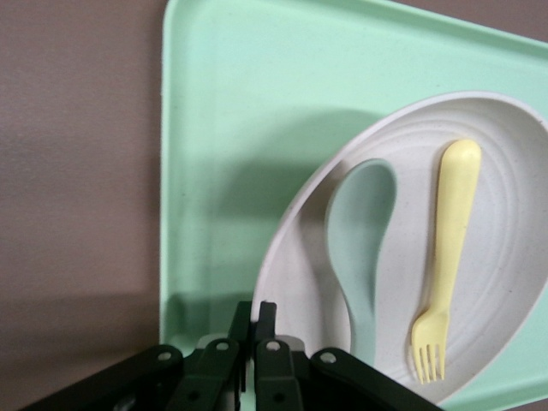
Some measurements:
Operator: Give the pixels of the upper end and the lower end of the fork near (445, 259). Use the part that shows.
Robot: (466, 139) and (423, 383)
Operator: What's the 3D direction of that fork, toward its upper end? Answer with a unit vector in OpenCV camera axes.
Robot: [0.00, -0.96, -0.29]
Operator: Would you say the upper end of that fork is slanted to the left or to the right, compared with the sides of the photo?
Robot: right
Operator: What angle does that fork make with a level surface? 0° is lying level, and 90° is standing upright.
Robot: 10 degrees
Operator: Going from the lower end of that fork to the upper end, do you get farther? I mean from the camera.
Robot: no
